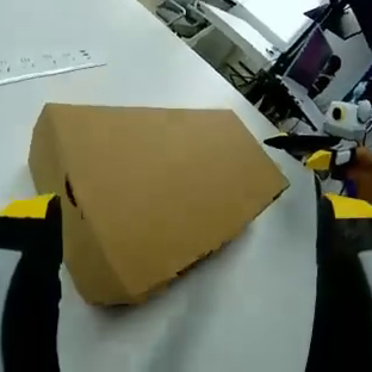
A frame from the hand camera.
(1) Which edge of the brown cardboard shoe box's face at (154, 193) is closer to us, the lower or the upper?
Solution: lower
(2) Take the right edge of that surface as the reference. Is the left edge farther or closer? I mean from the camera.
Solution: closer
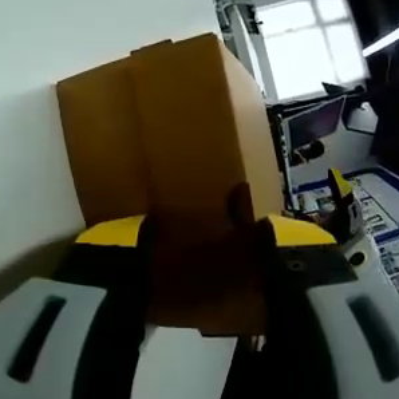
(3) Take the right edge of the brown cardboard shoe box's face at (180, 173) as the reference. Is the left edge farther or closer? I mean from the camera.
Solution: farther
